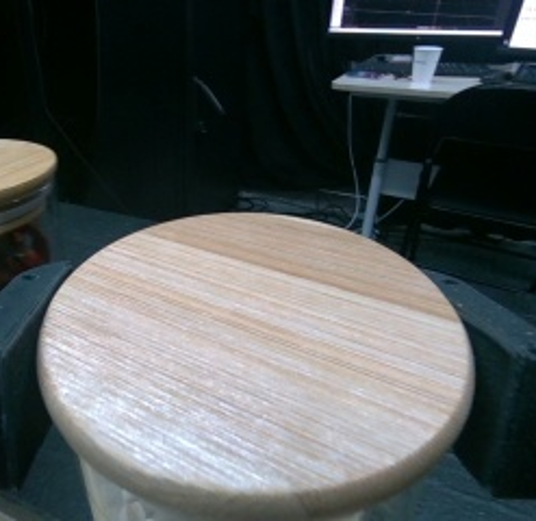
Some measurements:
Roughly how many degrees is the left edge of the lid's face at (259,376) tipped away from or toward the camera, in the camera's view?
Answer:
Toward by 3°
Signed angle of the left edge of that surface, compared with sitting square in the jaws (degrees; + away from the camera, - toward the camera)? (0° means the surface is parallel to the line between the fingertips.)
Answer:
4
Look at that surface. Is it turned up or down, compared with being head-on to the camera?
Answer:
Up
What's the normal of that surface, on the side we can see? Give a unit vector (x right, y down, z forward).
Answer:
x=0.05, y=-0.80, z=-0.60
